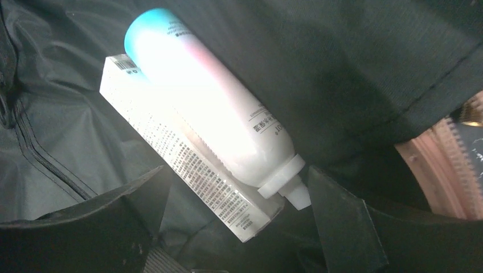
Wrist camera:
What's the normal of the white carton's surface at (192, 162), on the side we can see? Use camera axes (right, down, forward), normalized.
(-0.46, 0.22, -0.86)
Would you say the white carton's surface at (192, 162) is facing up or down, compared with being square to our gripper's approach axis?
Up
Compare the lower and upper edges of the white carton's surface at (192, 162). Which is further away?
Lower
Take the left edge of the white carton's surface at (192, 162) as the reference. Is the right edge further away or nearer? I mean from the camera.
Nearer
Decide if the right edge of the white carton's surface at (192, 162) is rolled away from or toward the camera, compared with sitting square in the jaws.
Toward
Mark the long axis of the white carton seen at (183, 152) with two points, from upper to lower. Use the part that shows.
(100, 62) and (259, 233)
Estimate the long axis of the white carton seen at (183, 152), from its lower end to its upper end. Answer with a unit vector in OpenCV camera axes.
(-0.70, -0.68, 0.21)
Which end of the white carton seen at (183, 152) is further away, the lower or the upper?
Upper
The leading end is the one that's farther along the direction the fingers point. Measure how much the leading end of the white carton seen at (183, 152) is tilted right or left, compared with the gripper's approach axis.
Left by 46 deg
